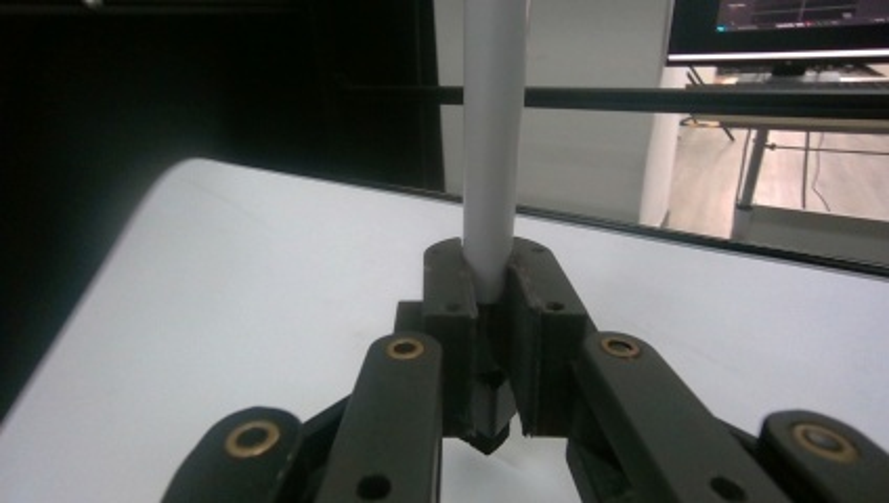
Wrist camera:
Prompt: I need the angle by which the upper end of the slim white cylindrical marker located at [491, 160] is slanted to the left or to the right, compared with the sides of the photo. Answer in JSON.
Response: {"direction": "right", "degrees": 2}

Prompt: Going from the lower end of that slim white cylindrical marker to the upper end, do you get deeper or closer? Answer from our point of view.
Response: Closer

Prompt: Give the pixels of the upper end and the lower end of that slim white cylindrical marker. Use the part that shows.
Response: [497, 0] and [487, 303]

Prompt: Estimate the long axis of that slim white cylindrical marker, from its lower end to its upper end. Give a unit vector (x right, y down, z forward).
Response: x=-0.02, y=-0.88, z=-0.48

